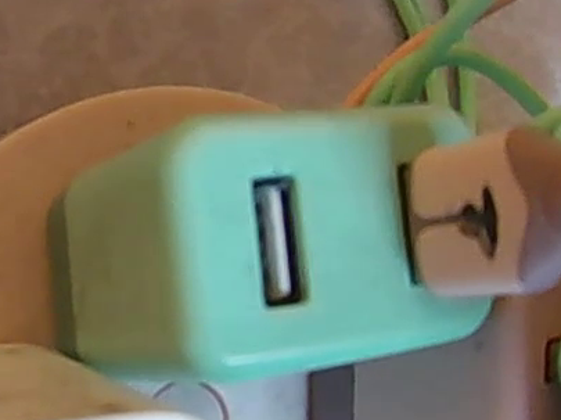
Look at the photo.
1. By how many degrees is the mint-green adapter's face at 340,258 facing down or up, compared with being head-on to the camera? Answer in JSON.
{"direction": "up", "degrees": 2}
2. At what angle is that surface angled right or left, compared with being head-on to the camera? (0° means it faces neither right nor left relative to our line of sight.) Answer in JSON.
{"direction": "right", "degrees": 30}
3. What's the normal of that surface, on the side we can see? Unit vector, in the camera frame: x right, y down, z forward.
[0.45, -0.09, -0.89]
